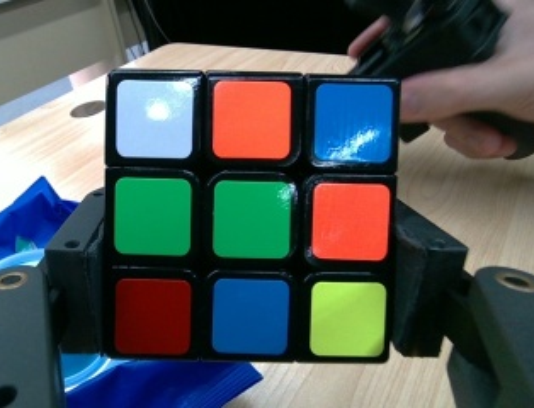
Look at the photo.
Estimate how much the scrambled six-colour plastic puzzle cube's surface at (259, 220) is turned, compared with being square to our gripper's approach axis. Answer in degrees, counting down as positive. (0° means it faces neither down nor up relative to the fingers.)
-17
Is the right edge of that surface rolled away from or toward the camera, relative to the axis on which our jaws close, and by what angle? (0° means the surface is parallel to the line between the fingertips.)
toward by 3°
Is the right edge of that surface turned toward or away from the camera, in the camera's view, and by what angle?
away by 7°
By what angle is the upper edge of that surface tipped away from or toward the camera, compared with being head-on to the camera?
toward by 4°
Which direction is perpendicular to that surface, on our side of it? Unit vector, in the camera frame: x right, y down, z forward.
(0.14, 0.03, -0.99)
